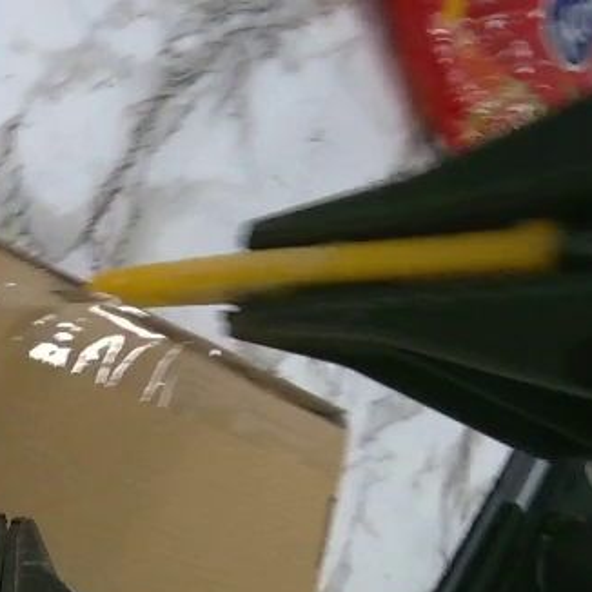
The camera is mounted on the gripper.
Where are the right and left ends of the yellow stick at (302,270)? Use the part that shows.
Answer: (561,242) and (92,292)
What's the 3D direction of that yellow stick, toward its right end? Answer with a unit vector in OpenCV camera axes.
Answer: (0.87, -0.04, -0.49)
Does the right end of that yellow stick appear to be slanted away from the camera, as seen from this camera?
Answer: no
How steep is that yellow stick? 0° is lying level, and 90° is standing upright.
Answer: 79°
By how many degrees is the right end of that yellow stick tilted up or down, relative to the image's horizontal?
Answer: up by 6°
